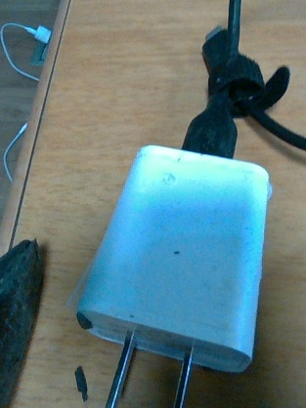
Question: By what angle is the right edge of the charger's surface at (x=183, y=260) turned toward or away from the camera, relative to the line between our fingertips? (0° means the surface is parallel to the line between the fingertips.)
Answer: Toward by 3°.

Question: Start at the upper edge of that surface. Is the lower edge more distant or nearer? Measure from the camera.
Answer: Nearer.

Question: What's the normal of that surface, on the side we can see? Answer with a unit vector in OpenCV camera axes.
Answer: [-0.04, -0.55, -0.84]

